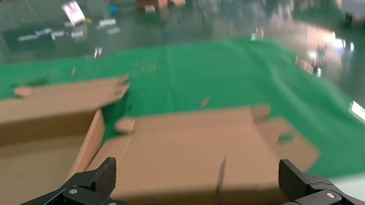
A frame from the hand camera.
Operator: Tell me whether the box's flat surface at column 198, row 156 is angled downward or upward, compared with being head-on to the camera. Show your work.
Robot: Normal (right, down, forward): [-0.11, -0.93, -0.34]
Result: Upward
